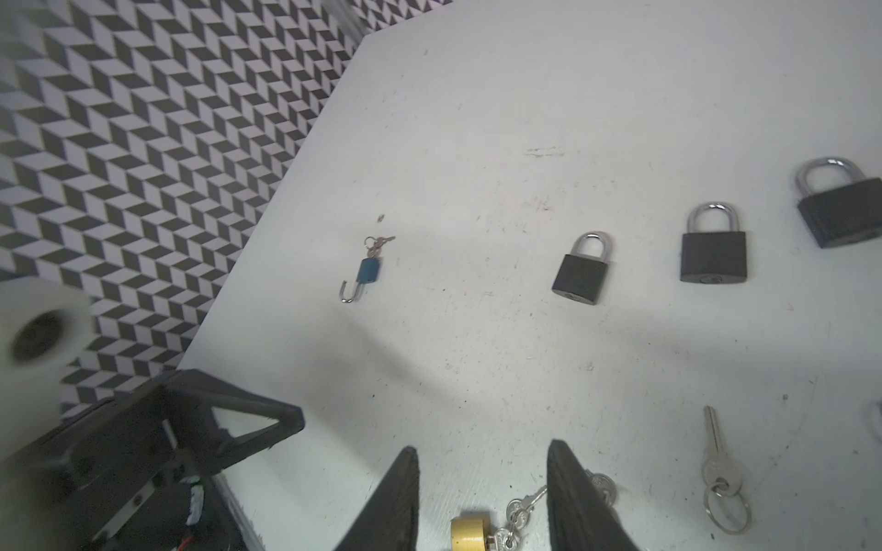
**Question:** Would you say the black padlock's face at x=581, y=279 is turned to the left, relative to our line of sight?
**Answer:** Yes.

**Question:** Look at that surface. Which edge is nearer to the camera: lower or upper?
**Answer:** The lower edge.

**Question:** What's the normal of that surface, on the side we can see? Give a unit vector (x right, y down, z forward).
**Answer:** (-0.56, -0.46, -0.69)

